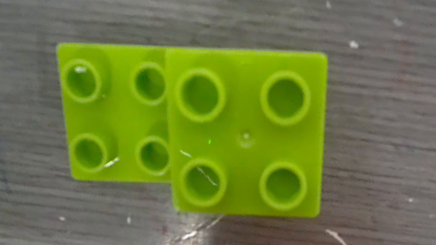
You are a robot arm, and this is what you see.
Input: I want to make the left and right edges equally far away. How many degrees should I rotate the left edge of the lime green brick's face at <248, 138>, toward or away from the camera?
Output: Turn it 12 degrees toward the camera.
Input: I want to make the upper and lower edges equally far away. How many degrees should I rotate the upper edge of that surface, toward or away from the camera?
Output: Turn it 10 degrees away from the camera.
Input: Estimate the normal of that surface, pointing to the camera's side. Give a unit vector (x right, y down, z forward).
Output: x=-0.27, y=0.13, z=-0.95
